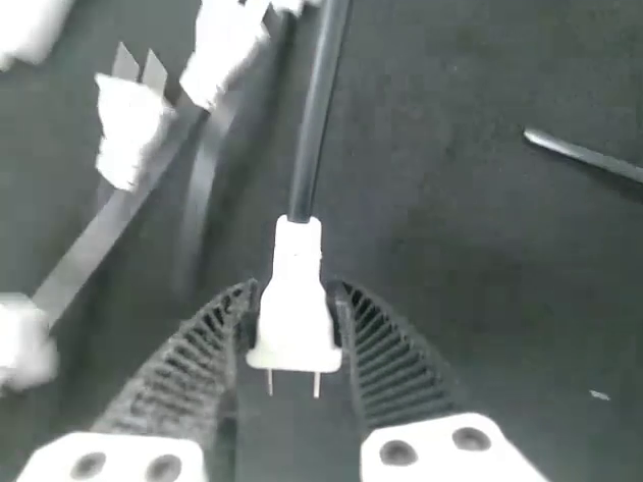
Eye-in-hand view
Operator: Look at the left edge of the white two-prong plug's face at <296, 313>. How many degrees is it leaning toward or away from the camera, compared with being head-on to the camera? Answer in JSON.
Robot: {"direction": "away", "degrees": 3}
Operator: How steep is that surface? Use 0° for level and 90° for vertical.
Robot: 14°
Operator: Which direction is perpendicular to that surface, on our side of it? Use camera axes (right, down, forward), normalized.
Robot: (0.00, -0.26, -0.97)
